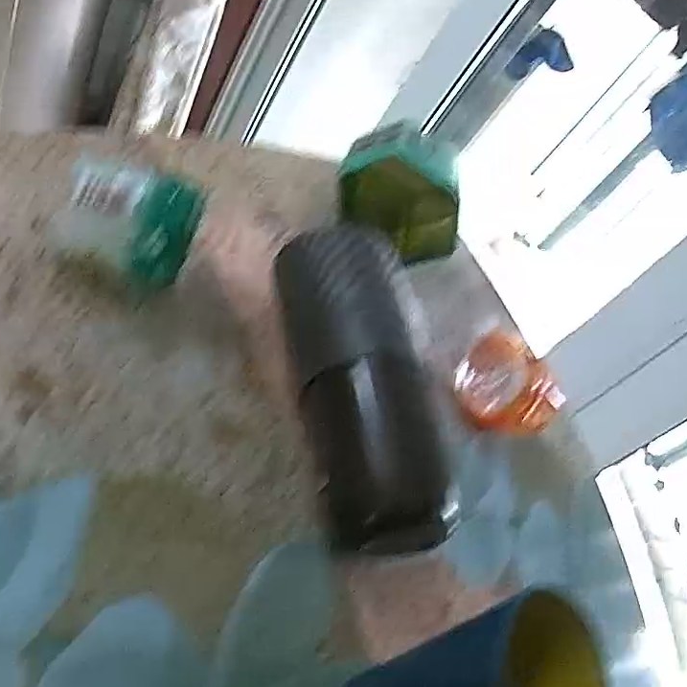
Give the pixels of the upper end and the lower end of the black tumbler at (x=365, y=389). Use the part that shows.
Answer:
(x=327, y=227) and (x=390, y=555)
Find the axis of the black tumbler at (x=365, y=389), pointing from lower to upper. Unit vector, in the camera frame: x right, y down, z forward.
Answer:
[-0.16, -0.86, 0.49]
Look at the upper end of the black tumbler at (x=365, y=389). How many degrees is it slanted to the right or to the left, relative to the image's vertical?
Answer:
Left by 11 degrees.
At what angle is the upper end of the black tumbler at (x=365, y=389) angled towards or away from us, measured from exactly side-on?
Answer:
Away by 26 degrees.
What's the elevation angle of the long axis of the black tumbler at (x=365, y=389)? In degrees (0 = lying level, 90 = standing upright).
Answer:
8 degrees.
